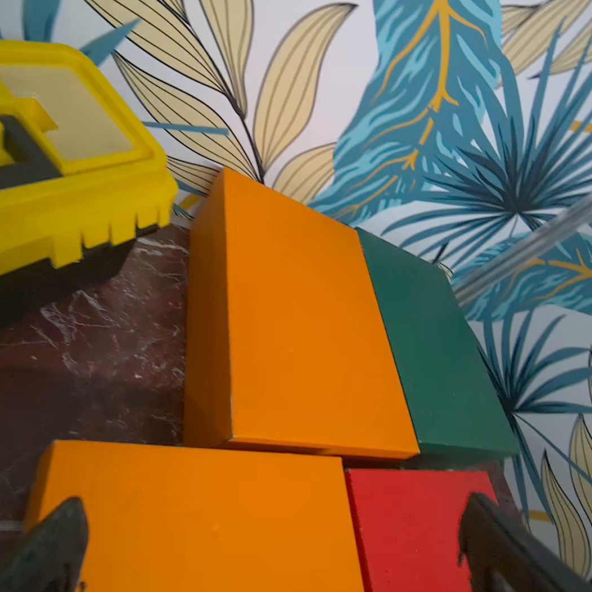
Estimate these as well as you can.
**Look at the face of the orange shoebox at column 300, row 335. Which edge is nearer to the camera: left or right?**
the left edge

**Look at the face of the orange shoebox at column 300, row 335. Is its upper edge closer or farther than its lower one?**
farther

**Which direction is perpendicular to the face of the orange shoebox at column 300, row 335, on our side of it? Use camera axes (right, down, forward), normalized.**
[0.59, -0.52, -0.62]

